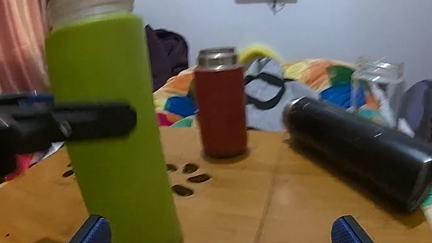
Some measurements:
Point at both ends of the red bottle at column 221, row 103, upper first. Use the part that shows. column 217, row 47 and column 225, row 158
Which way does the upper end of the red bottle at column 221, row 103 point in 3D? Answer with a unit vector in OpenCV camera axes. (-0.08, -0.95, -0.30)
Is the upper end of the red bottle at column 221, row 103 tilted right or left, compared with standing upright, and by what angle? Left by 1°.
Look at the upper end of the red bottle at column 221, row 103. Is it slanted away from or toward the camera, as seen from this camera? Toward.
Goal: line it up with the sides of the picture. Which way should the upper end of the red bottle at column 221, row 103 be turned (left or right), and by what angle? Turn it right by 4°.
